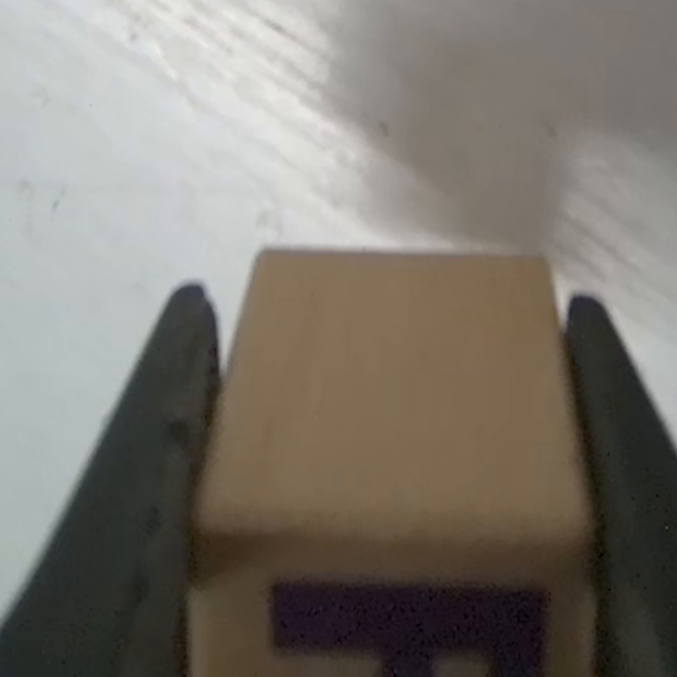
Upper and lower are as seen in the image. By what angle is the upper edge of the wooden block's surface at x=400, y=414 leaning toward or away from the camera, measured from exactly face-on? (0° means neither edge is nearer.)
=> 41° away
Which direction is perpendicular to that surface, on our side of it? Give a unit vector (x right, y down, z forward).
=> [-0.01, -0.70, -0.71]
